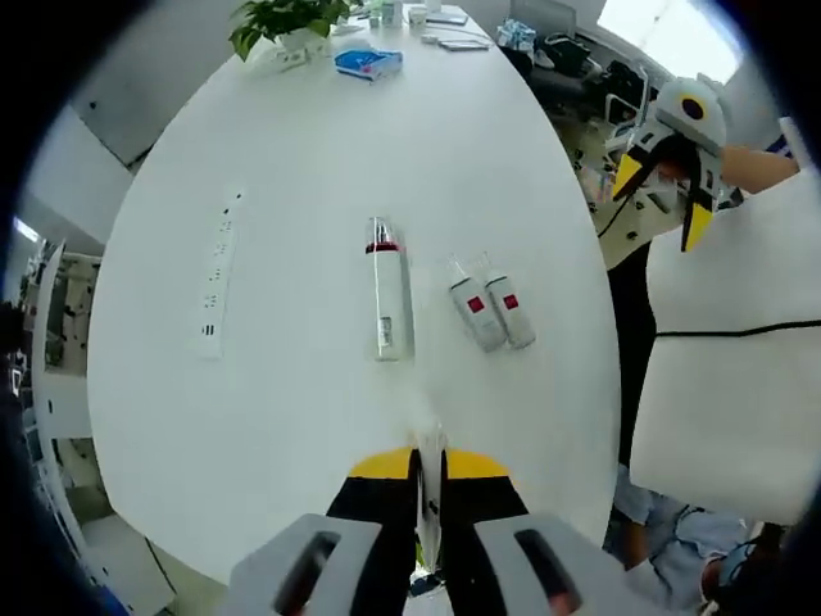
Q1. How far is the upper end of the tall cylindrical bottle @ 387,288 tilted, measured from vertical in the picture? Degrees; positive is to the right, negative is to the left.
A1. -5

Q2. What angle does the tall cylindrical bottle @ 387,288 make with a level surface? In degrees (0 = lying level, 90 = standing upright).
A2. 1°

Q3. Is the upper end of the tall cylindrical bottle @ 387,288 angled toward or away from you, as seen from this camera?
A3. away from me

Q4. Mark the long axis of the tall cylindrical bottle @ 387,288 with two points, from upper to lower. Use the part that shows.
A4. 382,216 and 394,360

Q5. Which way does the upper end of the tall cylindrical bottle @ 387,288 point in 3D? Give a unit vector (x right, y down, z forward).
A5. (-0.11, -0.96, 0.26)

